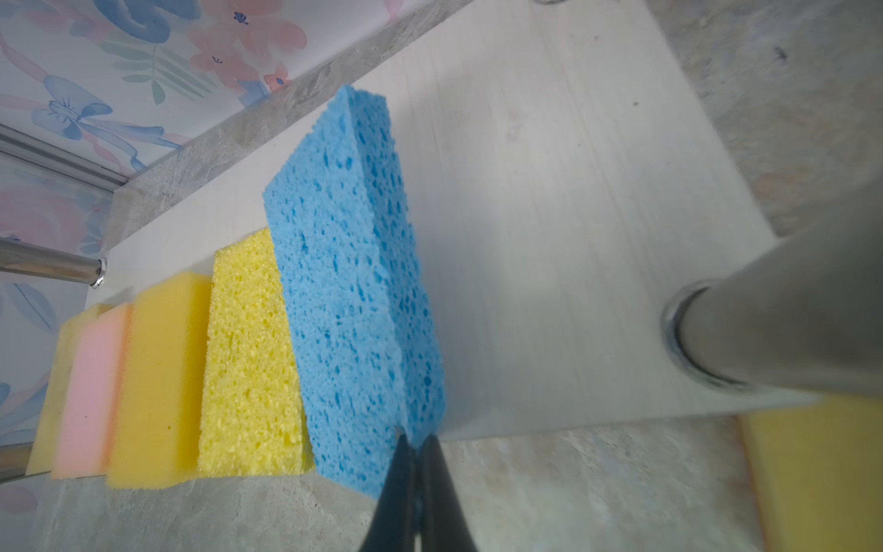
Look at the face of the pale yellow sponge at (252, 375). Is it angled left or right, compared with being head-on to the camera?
left
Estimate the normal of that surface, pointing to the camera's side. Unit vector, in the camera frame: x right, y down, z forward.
[-0.38, -0.22, -0.90]
